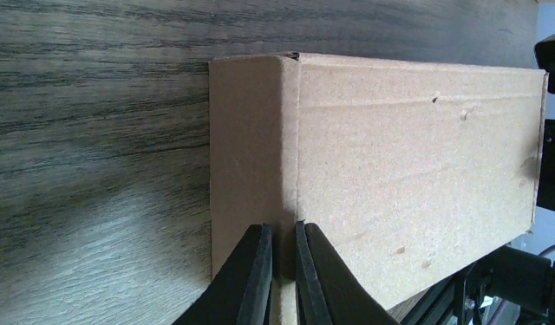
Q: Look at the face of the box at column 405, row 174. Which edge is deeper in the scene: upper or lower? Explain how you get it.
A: Normal (right, down, forward): (0.60, 0.21, -0.77)
Result: Lower
